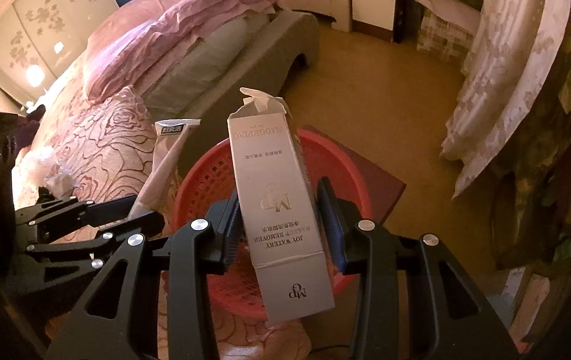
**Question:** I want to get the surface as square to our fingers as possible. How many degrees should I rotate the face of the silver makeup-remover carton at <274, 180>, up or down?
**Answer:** Turn it 44° down.

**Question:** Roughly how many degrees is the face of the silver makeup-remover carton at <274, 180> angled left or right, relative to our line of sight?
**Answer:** 2° right.

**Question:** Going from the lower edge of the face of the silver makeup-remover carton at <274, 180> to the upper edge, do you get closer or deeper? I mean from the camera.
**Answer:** Deeper.

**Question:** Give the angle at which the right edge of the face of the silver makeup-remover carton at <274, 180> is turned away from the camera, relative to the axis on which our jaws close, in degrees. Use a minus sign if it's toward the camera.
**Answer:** 4

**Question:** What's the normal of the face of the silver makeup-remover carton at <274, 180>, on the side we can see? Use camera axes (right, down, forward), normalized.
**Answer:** [0.08, -0.29, -0.95]

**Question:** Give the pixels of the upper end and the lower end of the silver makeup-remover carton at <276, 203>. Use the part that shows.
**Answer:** <251, 86> and <305, 317>

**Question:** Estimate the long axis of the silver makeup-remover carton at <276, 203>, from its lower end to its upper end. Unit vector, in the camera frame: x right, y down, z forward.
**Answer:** [-0.23, -0.94, 0.24]

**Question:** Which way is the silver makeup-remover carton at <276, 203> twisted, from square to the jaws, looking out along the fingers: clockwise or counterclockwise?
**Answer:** Counterclockwise.

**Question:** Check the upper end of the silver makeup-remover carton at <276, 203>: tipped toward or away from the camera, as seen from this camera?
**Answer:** Away.

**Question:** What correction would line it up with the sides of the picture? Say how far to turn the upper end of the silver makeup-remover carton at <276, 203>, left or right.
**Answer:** Turn it 13° right.

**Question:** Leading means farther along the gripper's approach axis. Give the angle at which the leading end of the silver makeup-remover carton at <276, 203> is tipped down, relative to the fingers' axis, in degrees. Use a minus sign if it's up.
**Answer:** -48

